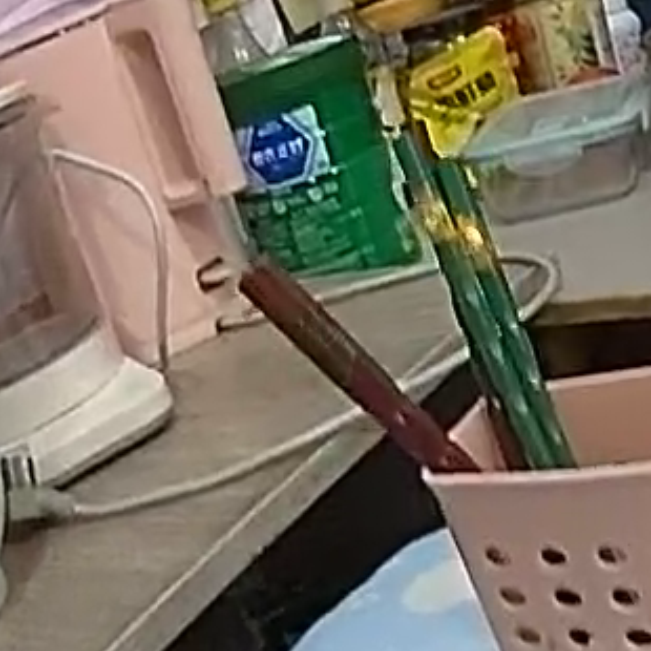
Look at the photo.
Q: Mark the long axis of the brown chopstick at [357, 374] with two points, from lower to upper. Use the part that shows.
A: [466, 481] and [250, 265]
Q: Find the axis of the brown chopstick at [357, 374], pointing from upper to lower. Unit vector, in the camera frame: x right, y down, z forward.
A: [0.70, 0.69, 0.16]
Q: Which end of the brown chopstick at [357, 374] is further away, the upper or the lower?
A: the lower end
